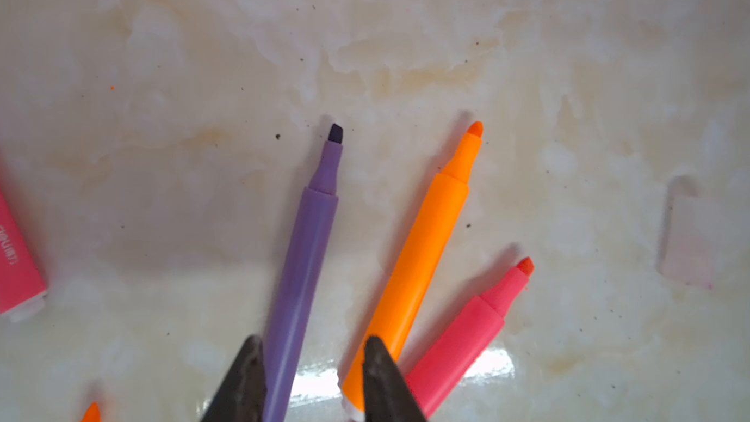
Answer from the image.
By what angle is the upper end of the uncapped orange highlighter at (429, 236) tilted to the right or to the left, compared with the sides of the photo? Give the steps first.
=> Ends: upper (478, 121); lower (378, 356)
Result: To the right by 23°
